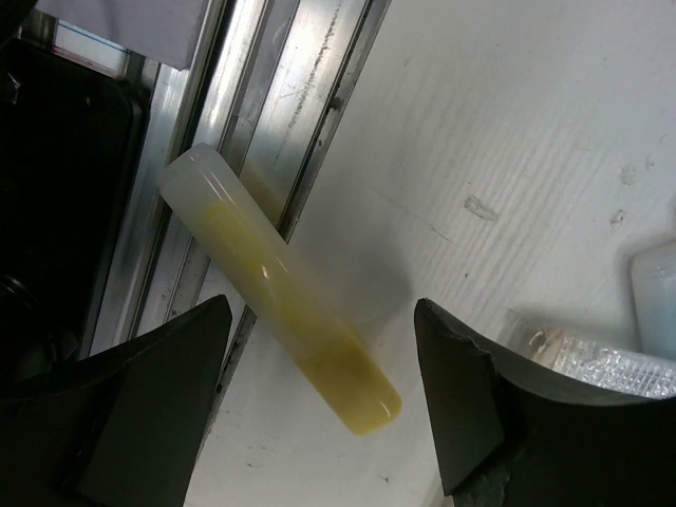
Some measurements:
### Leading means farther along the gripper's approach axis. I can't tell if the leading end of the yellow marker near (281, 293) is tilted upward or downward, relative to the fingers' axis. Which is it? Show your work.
Ends: upper (175, 159); lower (387, 426)
Axis, lower to upper (right, down, forward): (-0.58, -0.79, -0.21)
Fingers: (0.01, -0.77, 0.64)
Result: Up

